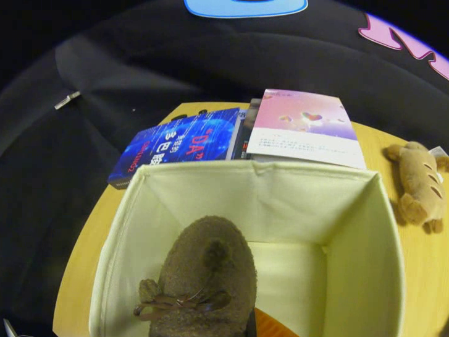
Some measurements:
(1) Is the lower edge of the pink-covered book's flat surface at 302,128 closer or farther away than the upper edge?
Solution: Closer
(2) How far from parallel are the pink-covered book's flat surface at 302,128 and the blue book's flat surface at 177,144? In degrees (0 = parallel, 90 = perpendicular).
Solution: 8°
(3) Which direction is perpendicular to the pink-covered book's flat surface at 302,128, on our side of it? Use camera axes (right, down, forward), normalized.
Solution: (-0.19, -0.68, -0.70)
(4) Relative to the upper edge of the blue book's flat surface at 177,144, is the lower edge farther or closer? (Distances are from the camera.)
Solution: Closer
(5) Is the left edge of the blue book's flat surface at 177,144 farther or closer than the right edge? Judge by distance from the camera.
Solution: Farther
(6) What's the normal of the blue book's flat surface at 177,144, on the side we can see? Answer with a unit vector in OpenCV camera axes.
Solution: (-0.32, -0.63, -0.70)
